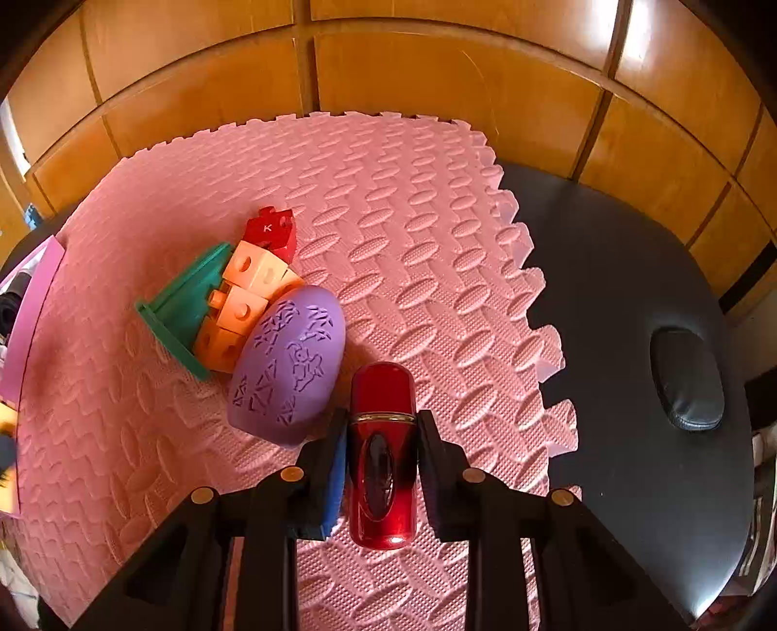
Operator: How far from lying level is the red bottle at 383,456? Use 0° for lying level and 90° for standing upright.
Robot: 3 deg
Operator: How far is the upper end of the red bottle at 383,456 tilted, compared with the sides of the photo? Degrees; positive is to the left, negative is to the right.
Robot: 0
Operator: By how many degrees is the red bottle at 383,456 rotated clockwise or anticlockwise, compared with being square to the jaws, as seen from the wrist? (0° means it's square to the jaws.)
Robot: 0 deg
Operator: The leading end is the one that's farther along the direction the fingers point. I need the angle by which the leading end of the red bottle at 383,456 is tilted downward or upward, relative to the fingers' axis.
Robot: 50 deg up
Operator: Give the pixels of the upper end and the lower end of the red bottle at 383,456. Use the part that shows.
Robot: 384,362 and 383,549
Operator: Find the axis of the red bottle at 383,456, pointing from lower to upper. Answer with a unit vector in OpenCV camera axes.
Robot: x=0.00, y=-0.87, z=0.49
